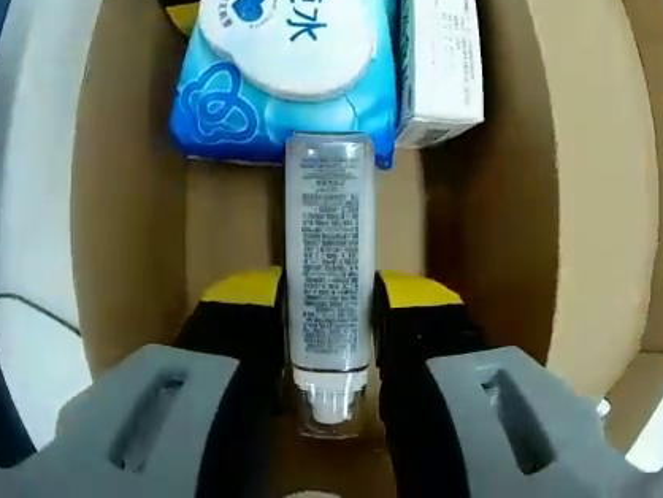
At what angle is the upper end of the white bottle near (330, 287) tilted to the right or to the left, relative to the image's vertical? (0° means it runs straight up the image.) left by 1°
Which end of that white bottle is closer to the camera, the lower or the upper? upper
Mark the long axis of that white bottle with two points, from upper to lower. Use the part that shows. (327, 133) and (331, 436)
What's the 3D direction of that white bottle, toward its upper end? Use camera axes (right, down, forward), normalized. x=-0.02, y=-0.97, z=-0.25
